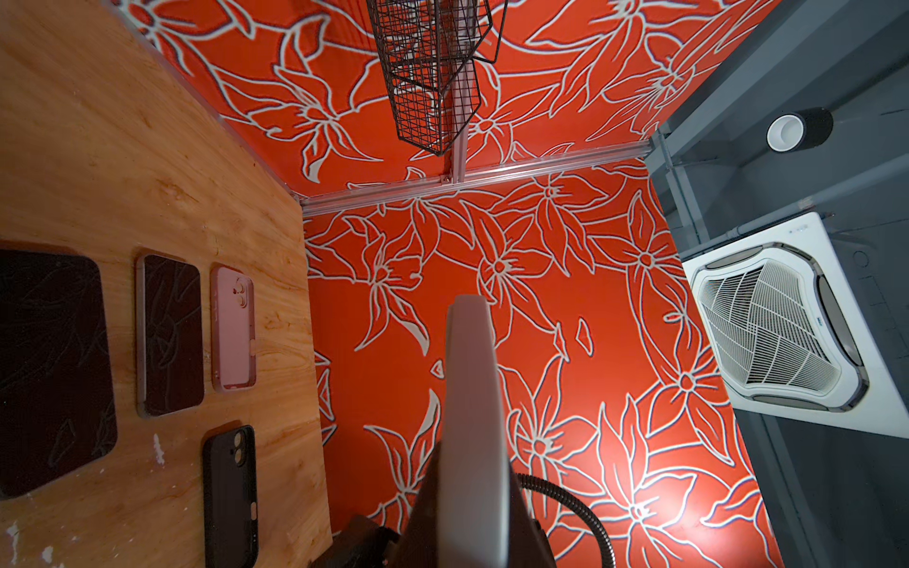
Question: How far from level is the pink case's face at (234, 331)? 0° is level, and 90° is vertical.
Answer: 2 degrees

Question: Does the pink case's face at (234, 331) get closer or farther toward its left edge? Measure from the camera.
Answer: closer

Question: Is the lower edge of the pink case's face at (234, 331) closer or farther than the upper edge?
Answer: closer

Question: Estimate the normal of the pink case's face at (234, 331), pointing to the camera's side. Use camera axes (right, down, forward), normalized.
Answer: x=0.99, y=-0.16, z=0.04

